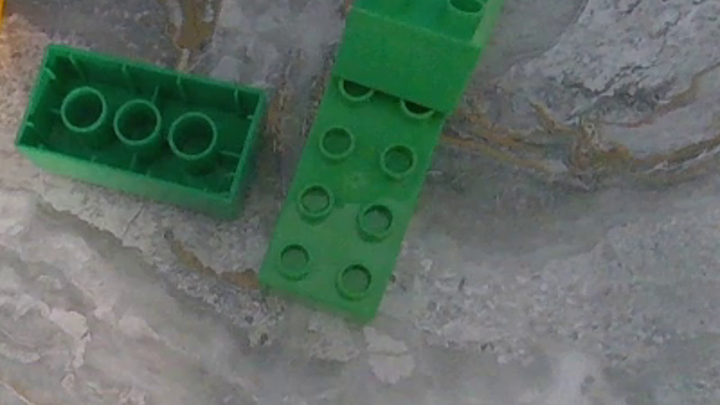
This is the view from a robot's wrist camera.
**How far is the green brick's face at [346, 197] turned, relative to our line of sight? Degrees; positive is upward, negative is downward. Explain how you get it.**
Normal (right, down, forward): x=0.07, y=-0.25, z=-0.97
Result: 15

